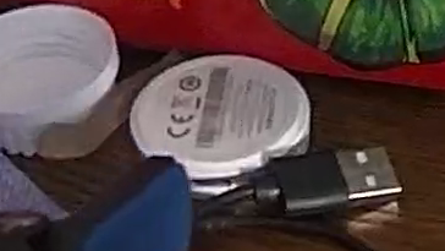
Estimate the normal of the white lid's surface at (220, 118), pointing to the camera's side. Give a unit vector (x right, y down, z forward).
(-0.09, -0.73, -0.68)
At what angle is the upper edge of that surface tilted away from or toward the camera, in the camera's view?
47° away from the camera
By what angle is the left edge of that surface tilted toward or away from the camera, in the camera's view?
7° away from the camera
